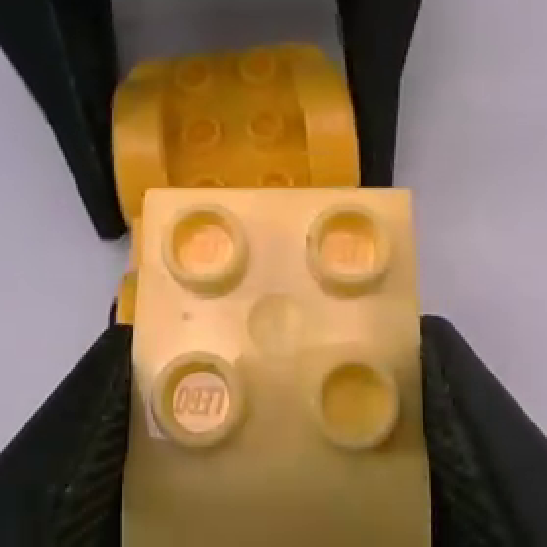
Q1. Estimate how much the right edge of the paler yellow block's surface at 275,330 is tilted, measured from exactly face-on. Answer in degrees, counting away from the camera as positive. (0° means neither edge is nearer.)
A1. -1

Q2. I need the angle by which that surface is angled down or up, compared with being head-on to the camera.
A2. 6° up

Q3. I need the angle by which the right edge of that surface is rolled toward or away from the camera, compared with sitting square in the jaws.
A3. 1° toward the camera

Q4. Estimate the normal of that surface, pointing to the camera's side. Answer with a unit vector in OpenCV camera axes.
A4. x=-0.02, y=-0.17, z=-0.98

